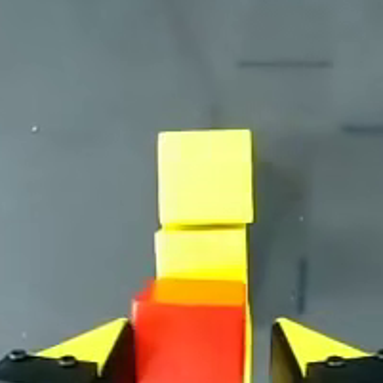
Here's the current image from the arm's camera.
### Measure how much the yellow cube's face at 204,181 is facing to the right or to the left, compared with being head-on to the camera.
To the left by 4 degrees.

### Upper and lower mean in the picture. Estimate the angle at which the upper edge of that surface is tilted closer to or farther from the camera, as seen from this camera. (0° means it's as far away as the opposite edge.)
Closer to the camera by 2 degrees.

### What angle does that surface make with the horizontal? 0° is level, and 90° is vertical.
3 degrees.

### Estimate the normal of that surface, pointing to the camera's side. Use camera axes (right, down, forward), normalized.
x=-0.11, y=0.06, z=-0.99

